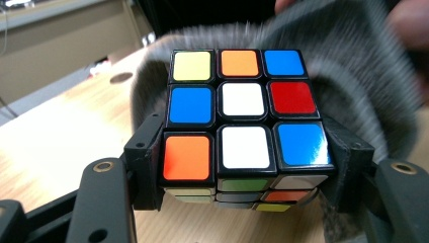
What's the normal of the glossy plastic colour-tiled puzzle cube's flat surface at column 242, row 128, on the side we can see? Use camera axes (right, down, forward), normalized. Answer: x=-0.03, y=-0.46, z=-0.89
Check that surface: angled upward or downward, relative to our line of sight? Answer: Up
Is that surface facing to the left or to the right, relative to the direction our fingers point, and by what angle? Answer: 2° left
